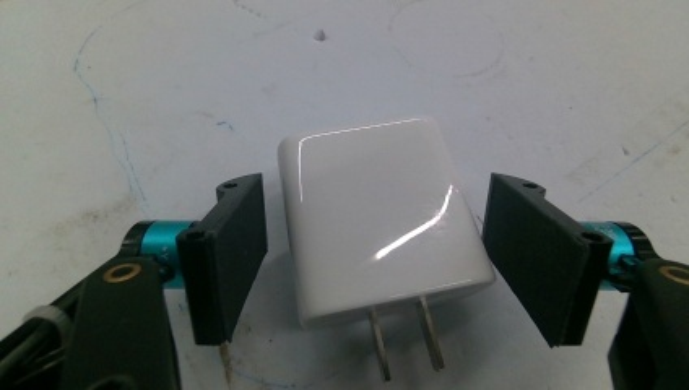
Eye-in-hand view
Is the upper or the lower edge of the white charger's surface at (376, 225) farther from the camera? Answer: The upper edge
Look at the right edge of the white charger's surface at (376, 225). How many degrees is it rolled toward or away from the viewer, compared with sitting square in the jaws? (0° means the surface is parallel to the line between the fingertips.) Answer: Away from the viewer by 1°
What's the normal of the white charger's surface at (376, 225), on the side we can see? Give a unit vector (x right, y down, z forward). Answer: (0.02, -0.40, -0.92)
